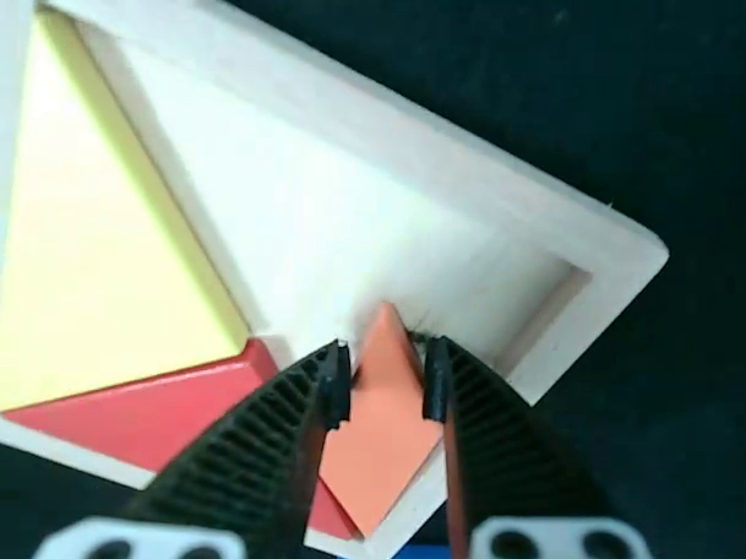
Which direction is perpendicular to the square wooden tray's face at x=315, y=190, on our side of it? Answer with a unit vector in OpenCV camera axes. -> [-0.08, 0.55, -0.83]
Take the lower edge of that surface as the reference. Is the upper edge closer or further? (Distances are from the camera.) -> Closer.
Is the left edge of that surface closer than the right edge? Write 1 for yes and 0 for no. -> 0
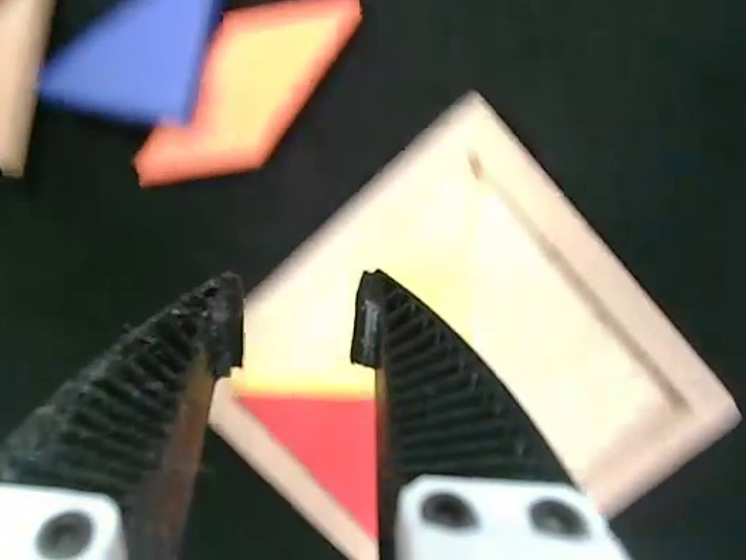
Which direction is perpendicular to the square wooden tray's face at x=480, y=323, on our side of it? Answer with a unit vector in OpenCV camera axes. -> [0.13, 0.31, -0.94]
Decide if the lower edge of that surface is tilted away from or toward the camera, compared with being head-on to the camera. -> Away.
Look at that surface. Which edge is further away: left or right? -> Right.
